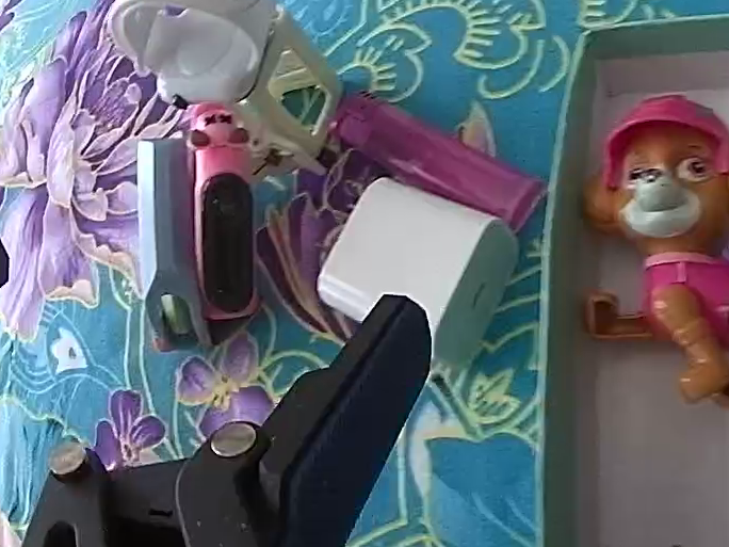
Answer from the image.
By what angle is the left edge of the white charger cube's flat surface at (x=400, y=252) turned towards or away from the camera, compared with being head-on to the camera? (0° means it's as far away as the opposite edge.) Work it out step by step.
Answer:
Normal (right, down, forward): [-0.48, -0.36, -0.80]
Result: 28 degrees away from the camera
